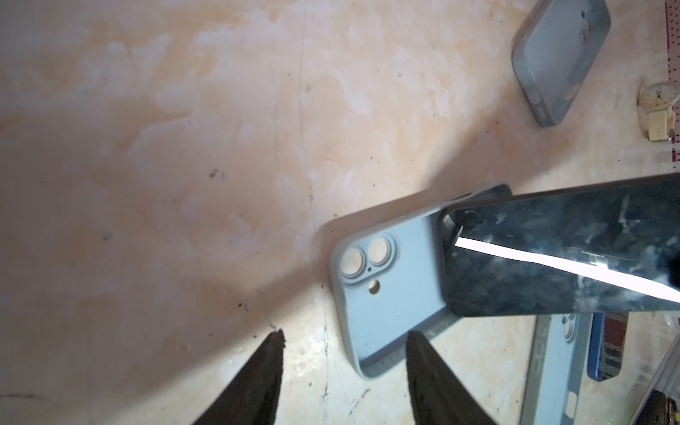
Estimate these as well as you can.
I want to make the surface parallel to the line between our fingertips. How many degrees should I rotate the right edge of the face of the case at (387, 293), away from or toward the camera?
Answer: turn it toward the camera by 25°
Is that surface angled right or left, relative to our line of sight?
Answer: right
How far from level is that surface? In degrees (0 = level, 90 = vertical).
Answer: 0°
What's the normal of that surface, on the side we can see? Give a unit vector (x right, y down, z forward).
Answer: x=0.42, y=0.03, z=-0.91
